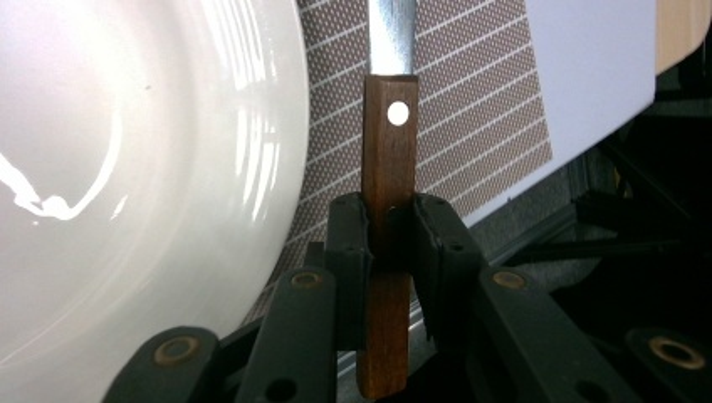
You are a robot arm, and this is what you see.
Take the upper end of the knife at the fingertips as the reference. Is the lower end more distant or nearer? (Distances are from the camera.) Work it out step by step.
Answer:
Ends: lower (x=384, y=399); upper (x=394, y=0)
Axis, upper to lower (right, down, forward): x=-0.01, y=0.98, z=0.20
Result: More distant
